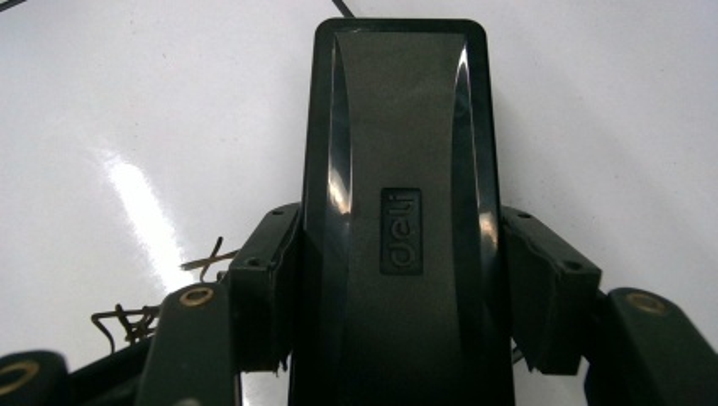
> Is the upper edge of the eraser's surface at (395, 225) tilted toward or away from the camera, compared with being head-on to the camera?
Away from the camera
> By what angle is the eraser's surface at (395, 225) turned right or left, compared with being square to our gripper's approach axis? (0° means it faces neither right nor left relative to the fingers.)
4 deg left
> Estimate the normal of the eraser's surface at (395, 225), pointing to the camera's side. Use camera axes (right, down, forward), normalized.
[-0.04, -0.27, -0.96]
